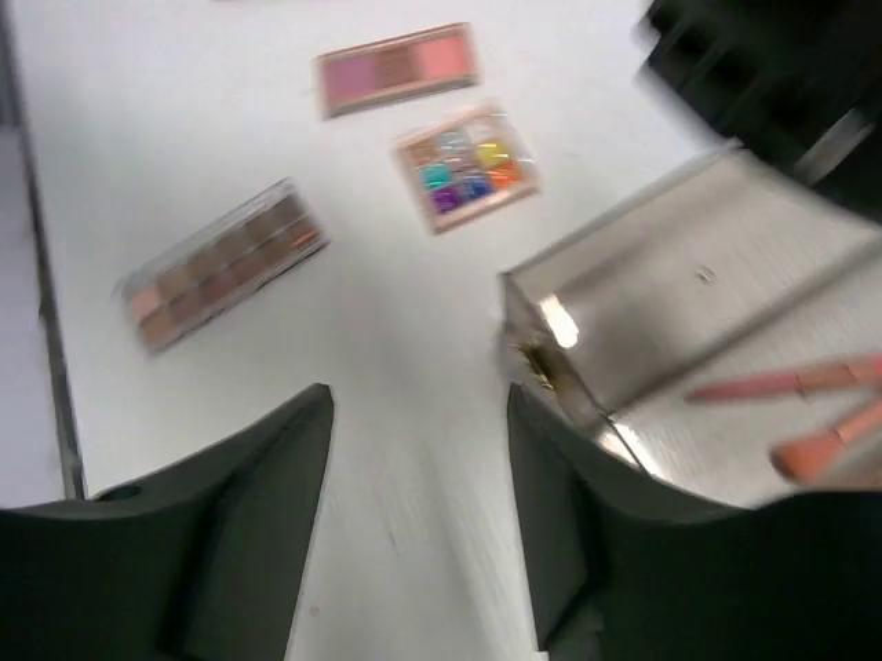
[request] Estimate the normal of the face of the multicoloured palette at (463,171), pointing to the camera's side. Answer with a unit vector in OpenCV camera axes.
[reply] (-0.11, -0.34, -0.93)
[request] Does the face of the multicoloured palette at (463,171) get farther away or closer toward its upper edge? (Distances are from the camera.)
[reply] farther away
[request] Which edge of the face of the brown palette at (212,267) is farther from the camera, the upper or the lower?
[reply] the upper edge
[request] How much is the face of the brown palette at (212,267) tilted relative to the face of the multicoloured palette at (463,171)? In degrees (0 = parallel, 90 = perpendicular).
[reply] 1 deg
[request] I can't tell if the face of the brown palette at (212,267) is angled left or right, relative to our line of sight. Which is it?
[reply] left
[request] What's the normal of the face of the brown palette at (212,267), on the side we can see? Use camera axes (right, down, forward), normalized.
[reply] (-0.12, -0.33, -0.94)
